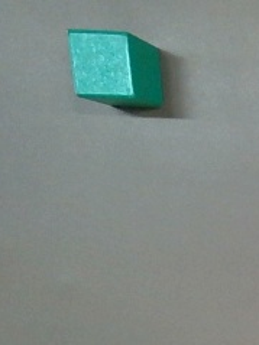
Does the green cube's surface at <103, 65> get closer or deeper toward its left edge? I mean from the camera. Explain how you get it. Normal (right, down, forward): (-0.51, -0.01, -0.86)
Result: deeper
